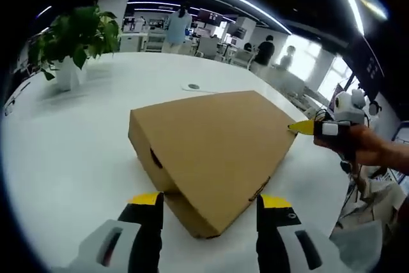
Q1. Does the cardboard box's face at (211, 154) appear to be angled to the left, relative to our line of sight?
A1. No.

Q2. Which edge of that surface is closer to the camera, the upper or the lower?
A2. Lower.

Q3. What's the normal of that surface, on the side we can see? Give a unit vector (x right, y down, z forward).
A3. (0.26, -0.69, -0.67)

